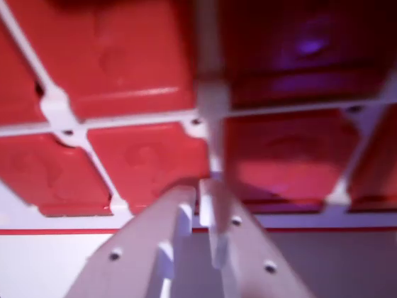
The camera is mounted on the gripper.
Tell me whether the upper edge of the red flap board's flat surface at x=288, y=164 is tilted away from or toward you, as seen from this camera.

Toward.

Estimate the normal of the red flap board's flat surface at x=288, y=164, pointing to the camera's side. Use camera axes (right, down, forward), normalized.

[0.00, 0.71, -0.70]

